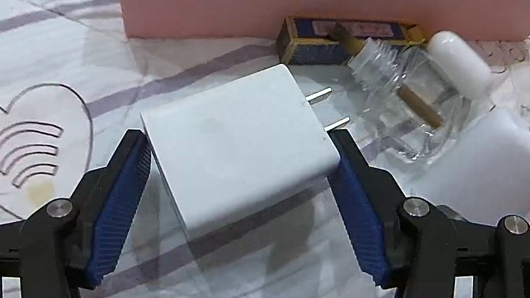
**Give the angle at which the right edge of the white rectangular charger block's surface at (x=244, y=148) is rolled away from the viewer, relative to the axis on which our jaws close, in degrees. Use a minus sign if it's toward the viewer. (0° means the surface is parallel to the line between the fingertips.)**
-5

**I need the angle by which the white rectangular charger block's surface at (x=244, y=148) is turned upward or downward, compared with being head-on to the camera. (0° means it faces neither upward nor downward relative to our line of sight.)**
Upward by 18°

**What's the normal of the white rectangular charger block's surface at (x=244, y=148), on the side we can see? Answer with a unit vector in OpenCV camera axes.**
(0.00, -0.31, -0.95)

